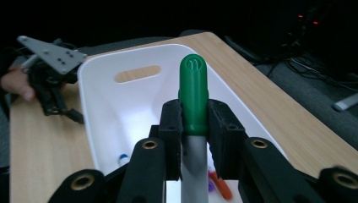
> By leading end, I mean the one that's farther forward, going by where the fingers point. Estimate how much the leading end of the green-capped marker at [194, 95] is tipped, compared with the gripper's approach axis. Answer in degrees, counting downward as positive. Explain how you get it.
Ends: upper [195, 54]; lower [193, 135]
Axis, lower to upper (right, down, forward): (0.05, -0.95, 0.30)
Fingers: (-0.01, -0.29, 0.96)
Result: -56
